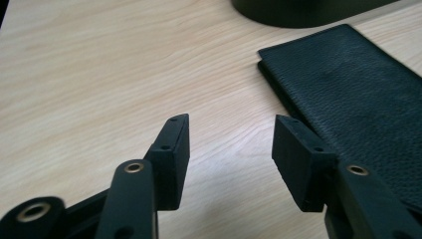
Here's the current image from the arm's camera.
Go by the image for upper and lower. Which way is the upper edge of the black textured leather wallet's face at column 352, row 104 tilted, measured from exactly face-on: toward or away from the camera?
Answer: away
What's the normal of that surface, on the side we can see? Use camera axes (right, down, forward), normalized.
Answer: [-0.08, -0.51, -0.86]
